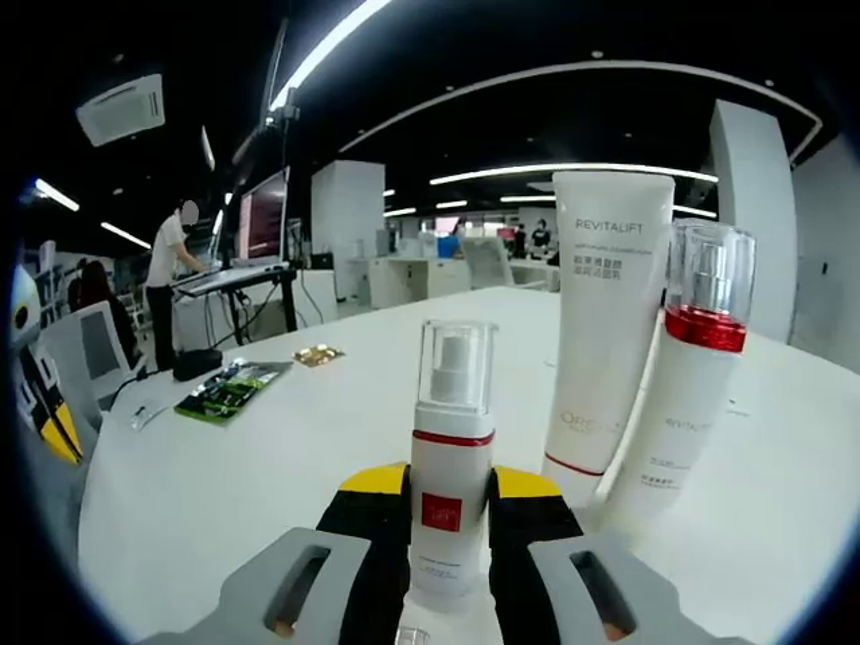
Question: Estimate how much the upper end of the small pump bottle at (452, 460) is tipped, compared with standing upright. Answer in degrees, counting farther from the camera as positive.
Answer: 20

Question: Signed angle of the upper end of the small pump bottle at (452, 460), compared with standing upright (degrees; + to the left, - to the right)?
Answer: -5

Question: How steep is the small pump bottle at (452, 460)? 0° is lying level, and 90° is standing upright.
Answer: 69 degrees

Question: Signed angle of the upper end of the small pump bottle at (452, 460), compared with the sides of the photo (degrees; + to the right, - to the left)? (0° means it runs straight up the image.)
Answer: 3

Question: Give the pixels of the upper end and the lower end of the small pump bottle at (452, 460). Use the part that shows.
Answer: (459, 321) and (443, 595)

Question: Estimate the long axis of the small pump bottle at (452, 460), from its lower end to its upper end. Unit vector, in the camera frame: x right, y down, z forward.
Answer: (0.05, -0.99, 0.09)

